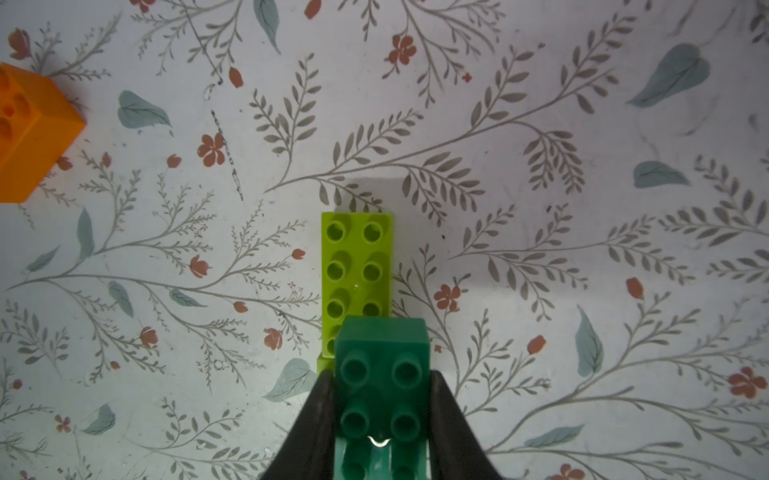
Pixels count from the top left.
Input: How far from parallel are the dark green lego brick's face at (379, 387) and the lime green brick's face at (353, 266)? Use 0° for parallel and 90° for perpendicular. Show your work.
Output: Normal (right, down, forward): x=0.00, y=0.03, z=-1.00
Other normal: x=-0.05, y=0.07, z=-1.00
Result: 3°
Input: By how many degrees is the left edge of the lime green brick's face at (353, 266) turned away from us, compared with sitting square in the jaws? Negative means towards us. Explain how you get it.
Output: Normal (right, down, forward): x=-0.05, y=0.07, z=-1.00
Line between the fingertips: x=1.00, y=0.01, z=0.01
Result: 3
